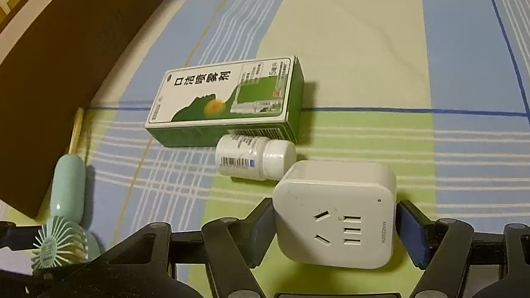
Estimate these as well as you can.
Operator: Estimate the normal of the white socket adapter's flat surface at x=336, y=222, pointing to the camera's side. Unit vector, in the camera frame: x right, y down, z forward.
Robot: [-0.35, 0.34, -0.87]
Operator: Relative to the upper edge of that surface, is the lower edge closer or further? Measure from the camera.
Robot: further
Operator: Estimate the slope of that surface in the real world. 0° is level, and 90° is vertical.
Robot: 49 deg
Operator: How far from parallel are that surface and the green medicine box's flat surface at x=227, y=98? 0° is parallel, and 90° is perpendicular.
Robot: 47 deg
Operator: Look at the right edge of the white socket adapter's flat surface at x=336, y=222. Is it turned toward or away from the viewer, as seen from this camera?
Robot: toward
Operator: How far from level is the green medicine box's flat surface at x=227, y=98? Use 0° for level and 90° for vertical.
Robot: 2 deg
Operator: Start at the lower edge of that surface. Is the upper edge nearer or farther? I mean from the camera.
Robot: farther
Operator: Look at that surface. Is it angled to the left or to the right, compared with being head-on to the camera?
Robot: left
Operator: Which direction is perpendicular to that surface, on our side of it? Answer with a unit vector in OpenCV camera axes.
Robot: [-0.32, -0.46, -0.83]
